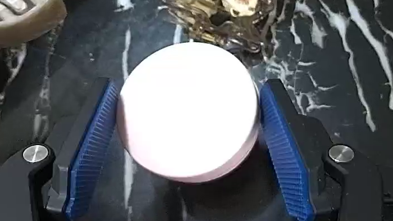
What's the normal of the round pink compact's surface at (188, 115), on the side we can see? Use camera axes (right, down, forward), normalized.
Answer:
[-0.21, -0.28, -0.94]
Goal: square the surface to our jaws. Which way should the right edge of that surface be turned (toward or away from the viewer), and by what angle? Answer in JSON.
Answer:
{"turn": "away", "degrees": 14}
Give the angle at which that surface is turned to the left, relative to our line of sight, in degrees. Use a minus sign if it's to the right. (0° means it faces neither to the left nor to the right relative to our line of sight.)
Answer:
14
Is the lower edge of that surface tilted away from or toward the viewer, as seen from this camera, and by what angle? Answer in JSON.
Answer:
{"direction": "toward", "degrees": 16}
